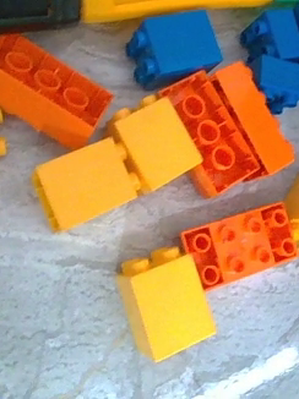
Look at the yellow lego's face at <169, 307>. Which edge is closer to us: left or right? Left.
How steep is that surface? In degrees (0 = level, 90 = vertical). 1°.
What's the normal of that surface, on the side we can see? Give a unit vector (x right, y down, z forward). (0.27, -0.11, -0.96)
